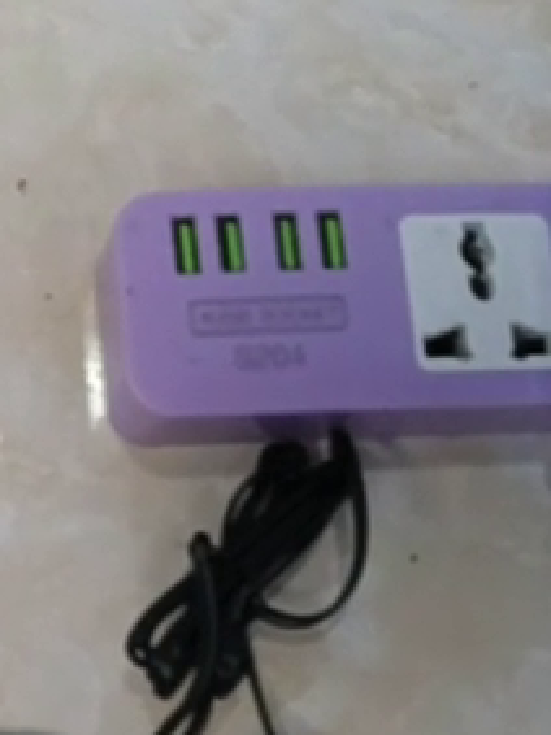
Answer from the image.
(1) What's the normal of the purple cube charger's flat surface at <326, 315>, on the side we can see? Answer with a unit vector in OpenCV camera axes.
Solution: x=0.24, y=-0.25, z=-0.94
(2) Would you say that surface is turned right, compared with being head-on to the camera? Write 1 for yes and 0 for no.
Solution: 1
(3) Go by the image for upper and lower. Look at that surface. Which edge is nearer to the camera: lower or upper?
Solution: The lower edge.
